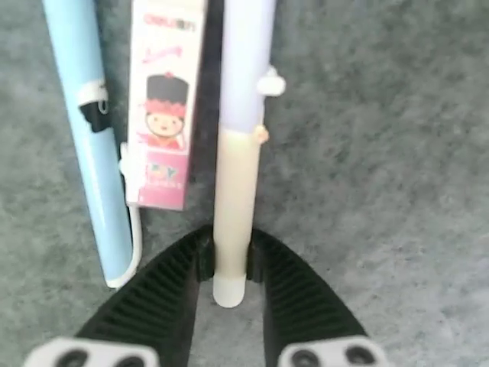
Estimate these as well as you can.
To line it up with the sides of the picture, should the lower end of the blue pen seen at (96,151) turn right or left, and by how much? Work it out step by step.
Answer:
Ends: lower (123,286); upper (68,0)
Result: turn it left by 11°
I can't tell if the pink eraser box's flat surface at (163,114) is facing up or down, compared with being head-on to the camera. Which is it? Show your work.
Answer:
Normal (right, down, forward): x=-0.01, y=0.43, z=-0.90
Result: down
